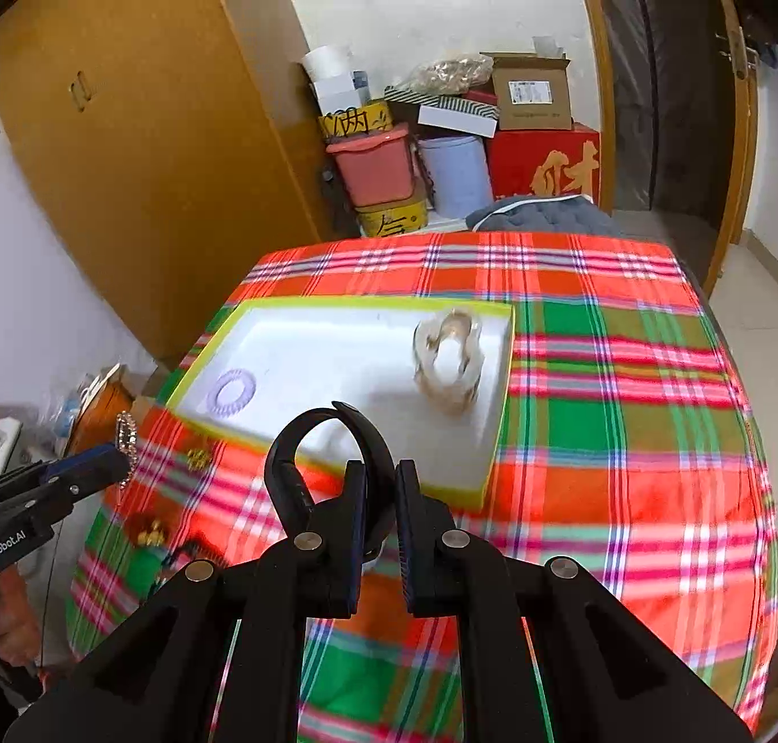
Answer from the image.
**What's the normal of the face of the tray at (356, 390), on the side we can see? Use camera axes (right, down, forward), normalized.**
x=-0.21, y=-0.64, z=-0.74

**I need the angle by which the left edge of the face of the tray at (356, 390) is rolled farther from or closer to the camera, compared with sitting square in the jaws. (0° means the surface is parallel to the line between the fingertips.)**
14° farther from the camera

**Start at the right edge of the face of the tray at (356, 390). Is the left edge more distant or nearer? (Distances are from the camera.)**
more distant

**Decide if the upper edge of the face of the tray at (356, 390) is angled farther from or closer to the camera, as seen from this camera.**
farther from the camera

